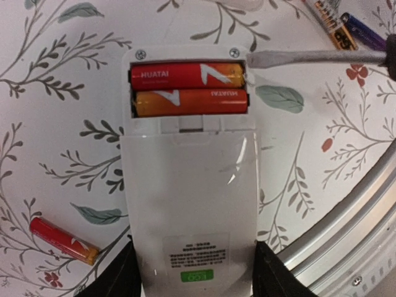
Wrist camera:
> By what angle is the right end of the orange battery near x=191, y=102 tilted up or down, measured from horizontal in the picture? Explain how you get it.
Ends: right x=247, y=102; left x=134, y=104
Result: 1 degree up.
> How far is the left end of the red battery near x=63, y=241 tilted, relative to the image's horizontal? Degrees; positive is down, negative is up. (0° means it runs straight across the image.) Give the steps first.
Ends: left x=31, y=222; right x=96, y=258
Result: -29
